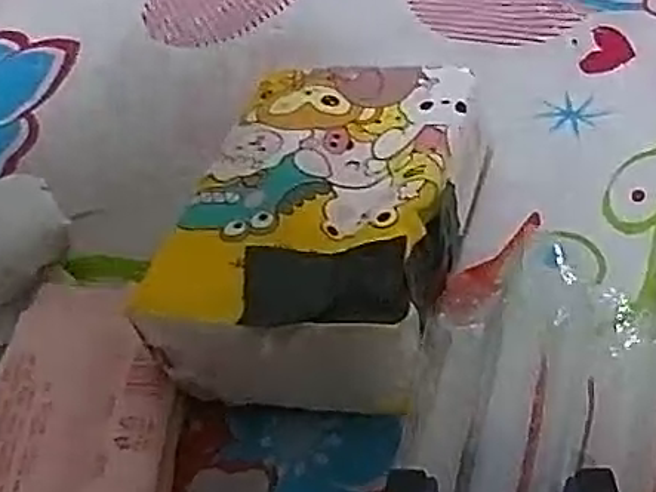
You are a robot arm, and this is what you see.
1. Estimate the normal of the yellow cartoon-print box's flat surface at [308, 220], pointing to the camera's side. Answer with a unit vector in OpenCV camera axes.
x=-0.23, y=-0.67, z=-0.71
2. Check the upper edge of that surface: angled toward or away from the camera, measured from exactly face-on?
Away from the camera
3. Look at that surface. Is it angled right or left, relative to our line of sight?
Left
